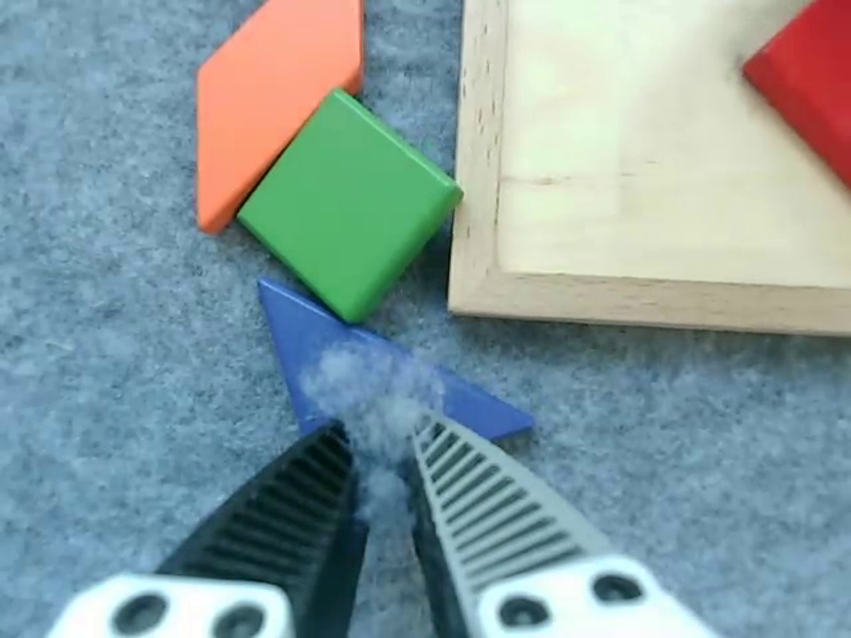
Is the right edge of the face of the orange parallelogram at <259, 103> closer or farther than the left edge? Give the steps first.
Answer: Normal (right, down, forward): x=-0.10, y=-0.07, z=-0.99
Result: closer
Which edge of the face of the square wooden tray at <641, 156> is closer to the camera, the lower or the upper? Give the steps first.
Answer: Normal (right, down, forward): x=-0.02, y=-0.09, z=-1.00
Result: the lower edge
